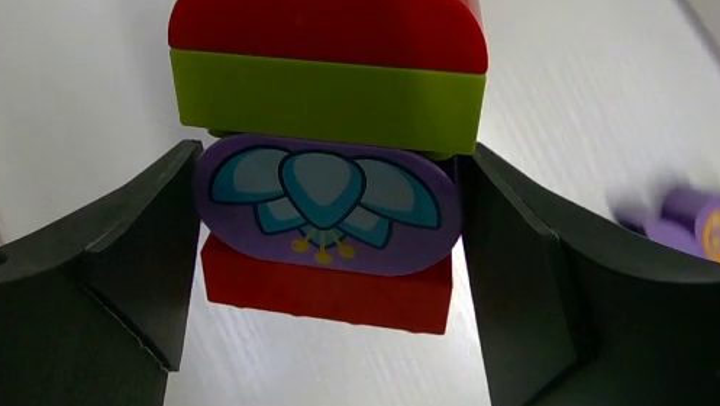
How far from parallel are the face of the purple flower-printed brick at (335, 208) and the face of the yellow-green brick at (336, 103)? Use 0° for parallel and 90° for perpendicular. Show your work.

Normal (right, down, forward): (-0.11, 0.62, -0.78)
Other normal: (-0.11, 0.66, -0.74)
Result: 3°

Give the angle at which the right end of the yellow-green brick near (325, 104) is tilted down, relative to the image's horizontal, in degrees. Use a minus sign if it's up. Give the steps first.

Ends: right (482, 119); left (167, 88)
Result: 6

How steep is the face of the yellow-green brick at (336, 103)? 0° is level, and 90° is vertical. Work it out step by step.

Normal (right, down, forward): (-0.11, 0.66, -0.74)
Up: (0.00, 0.15, -0.99)
Result: 34°

